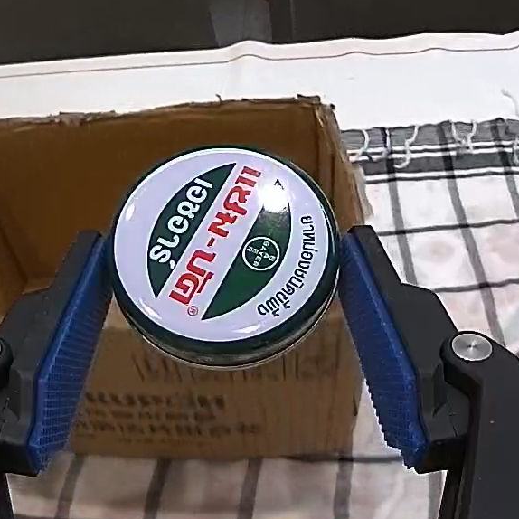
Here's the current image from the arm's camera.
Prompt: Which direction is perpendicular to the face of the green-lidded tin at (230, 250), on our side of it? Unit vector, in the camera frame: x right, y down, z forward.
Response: x=0.01, y=-0.38, z=-0.92

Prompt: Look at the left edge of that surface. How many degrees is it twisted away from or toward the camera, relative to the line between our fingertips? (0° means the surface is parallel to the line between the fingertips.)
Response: 3 degrees away from the camera.

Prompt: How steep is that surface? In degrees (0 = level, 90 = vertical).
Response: 18 degrees.

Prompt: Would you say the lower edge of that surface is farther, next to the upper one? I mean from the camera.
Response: No.

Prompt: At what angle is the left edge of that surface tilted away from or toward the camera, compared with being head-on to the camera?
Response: 2 degrees away from the camera.

